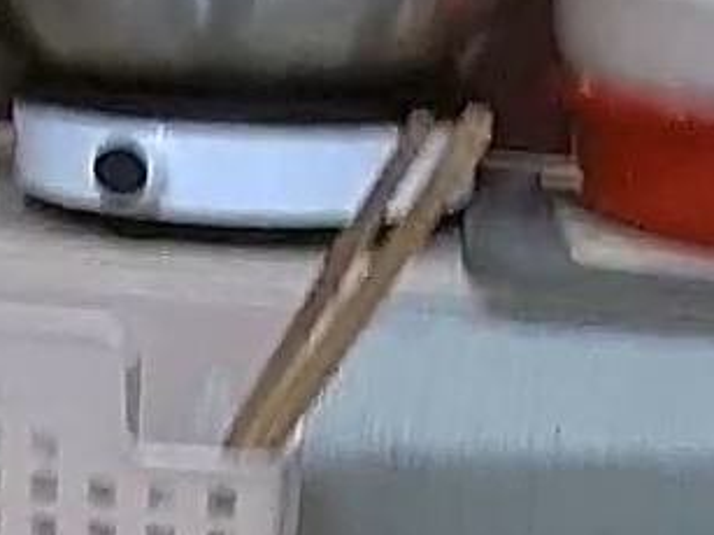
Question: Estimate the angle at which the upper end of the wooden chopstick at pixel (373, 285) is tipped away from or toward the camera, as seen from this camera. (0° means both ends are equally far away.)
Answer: toward by 40°

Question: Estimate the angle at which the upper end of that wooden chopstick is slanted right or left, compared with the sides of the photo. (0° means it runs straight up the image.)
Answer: right by 34°

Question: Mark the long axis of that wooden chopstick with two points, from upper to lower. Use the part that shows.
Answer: (490, 112) and (253, 457)

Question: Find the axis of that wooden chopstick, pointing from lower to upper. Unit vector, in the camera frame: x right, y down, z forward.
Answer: [0.43, -0.64, -0.63]

